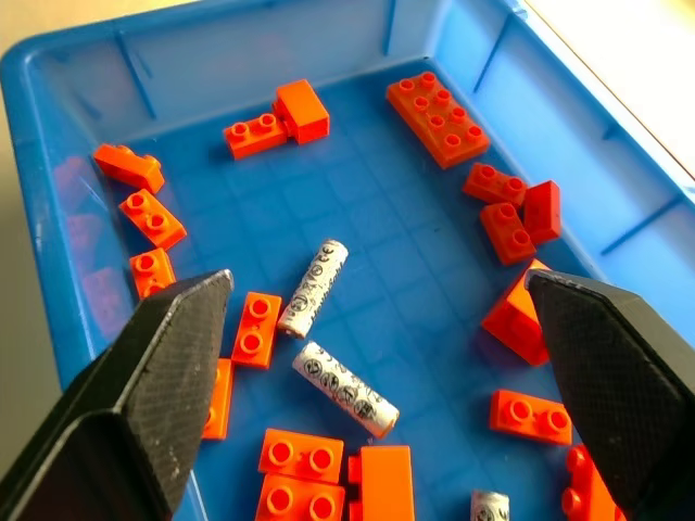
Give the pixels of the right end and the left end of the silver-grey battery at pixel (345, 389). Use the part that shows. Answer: (392, 428) and (300, 351)
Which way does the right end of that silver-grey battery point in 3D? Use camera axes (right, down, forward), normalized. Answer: [0.78, 0.59, -0.20]
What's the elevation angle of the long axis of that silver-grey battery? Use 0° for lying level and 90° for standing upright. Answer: 1 deg
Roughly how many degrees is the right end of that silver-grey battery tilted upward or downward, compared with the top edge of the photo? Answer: 40 deg down
